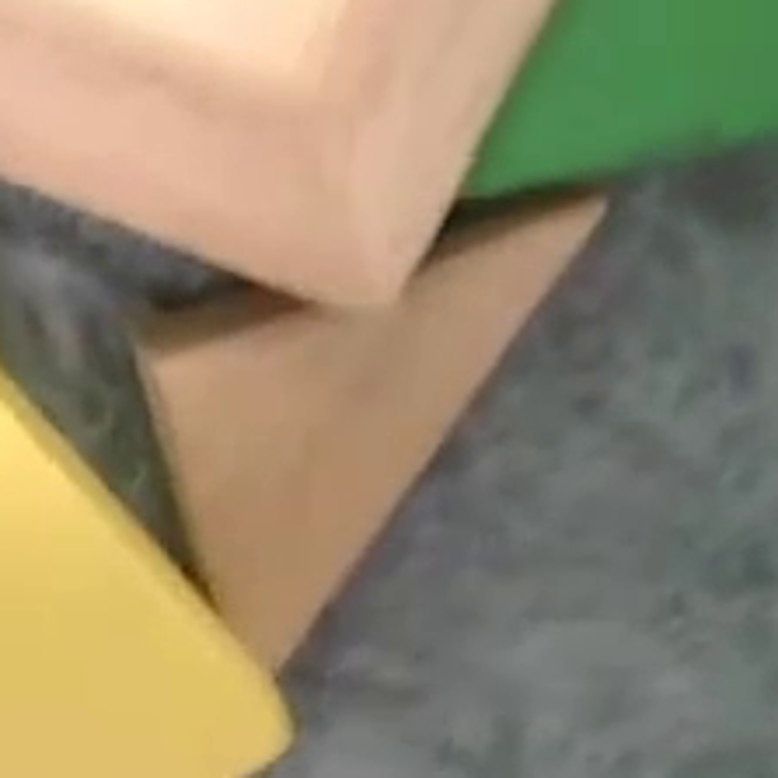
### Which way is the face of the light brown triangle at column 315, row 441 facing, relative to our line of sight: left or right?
Right

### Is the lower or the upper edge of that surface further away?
Lower

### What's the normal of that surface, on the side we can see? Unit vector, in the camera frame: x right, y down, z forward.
(0.42, 0.29, -0.86)

